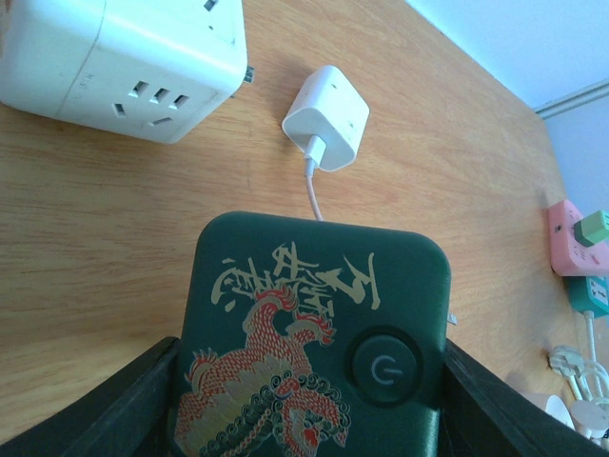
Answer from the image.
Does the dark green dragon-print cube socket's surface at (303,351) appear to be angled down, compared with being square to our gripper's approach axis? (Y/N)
N

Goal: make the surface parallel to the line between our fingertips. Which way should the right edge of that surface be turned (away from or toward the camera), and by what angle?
Turn it away from the camera by 4 degrees

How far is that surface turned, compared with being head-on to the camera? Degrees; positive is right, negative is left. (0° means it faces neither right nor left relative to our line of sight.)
-4

